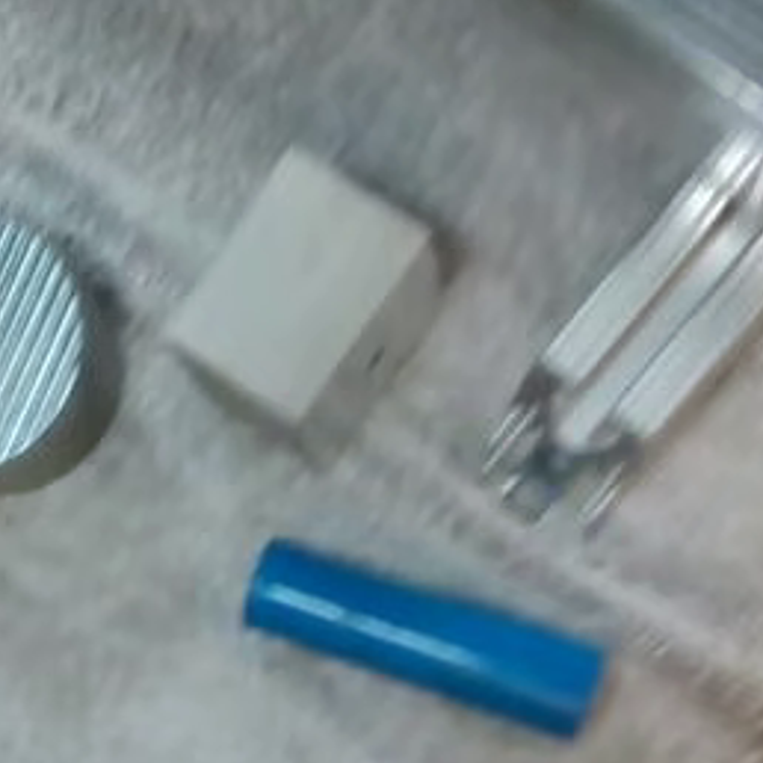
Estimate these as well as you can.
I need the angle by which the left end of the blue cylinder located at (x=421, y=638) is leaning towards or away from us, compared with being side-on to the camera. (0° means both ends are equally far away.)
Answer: 5° away
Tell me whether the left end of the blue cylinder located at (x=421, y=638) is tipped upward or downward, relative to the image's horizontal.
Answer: Up
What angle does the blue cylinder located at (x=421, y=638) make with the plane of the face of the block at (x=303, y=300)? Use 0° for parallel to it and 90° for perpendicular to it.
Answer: 1°
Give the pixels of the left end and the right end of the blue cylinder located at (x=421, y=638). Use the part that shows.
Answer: (x=252, y=577) and (x=597, y=702)
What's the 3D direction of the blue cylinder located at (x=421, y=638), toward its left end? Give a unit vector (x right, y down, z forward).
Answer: [-0.94, -0.31, 0.15]
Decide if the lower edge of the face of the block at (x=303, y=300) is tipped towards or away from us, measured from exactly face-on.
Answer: Towards
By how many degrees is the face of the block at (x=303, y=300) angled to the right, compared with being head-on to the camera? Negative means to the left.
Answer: -9
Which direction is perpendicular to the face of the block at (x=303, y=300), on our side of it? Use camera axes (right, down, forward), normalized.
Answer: [-0.10, -0.23, -0.97]
